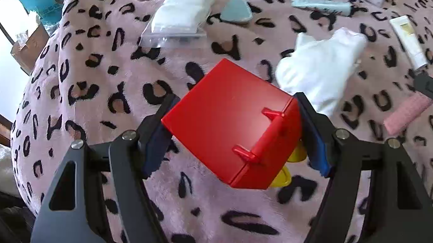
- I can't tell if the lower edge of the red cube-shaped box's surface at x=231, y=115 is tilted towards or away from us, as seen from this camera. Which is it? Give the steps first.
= Normal (right, down, forward): x=-0.11, y=-0.37, z=-0.92
Result: towards
